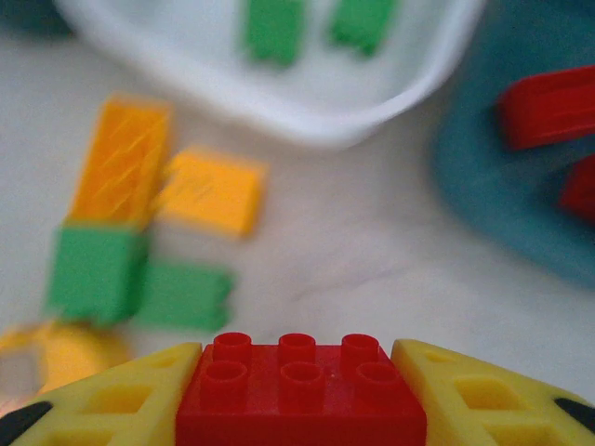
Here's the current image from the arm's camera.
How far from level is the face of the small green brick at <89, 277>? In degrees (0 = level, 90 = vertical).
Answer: 2 deg
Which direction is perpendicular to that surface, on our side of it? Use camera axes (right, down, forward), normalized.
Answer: x=0.06, y=-0.16, z=-0.98
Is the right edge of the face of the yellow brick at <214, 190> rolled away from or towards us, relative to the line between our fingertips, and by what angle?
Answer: away by 2 deg
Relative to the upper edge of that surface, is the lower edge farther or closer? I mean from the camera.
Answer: closer
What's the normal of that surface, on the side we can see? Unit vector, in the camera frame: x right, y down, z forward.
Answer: x=0.03, y=-0.16, z=-0.99
